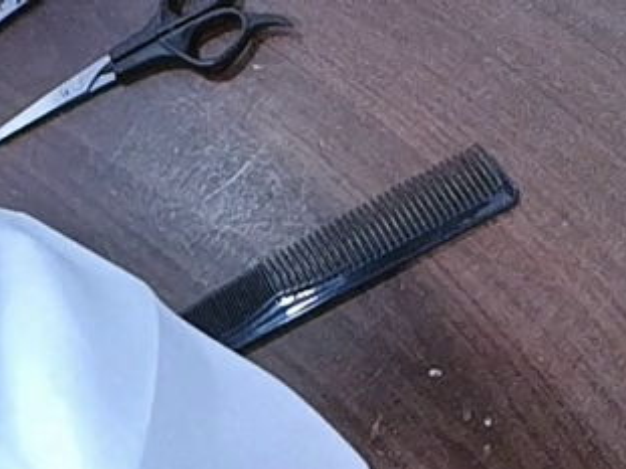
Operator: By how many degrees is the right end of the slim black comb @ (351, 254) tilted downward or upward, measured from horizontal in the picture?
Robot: 30° upward
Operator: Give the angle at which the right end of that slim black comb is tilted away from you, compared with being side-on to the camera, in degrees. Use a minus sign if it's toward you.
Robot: 2
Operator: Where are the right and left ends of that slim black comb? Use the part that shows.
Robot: (504, 166) and (199, 343)
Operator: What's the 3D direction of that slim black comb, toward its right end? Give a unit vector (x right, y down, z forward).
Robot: [0.85, -0.52, -0.01]
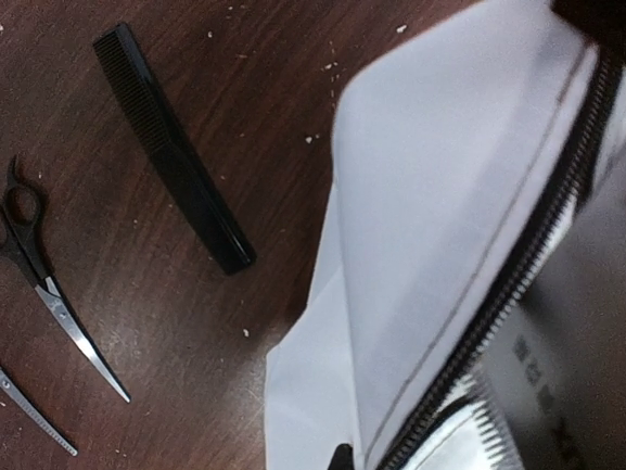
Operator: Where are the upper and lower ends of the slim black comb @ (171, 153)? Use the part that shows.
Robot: (106, 31) and (243, 269)
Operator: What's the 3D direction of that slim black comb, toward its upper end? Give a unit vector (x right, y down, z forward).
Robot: [-0.51, -0.84, -0.19]
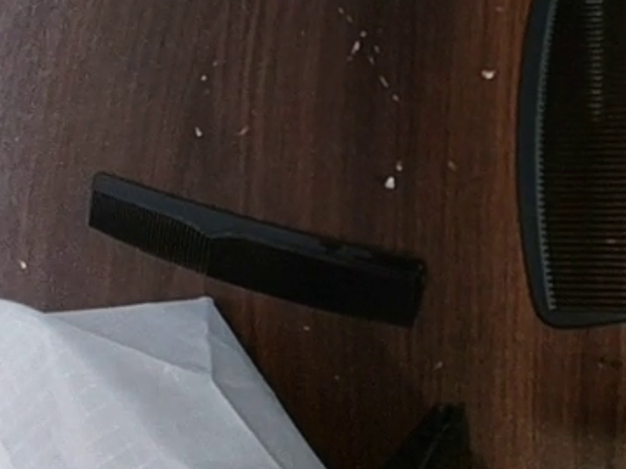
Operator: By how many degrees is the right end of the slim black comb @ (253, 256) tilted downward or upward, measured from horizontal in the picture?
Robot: 17° downward
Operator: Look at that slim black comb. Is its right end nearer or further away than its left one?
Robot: Nearer
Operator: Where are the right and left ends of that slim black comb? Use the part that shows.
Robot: (420, 302) and (88, 198)
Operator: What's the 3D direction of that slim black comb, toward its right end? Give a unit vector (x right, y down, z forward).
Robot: [0.79, 0.18, -0.58]
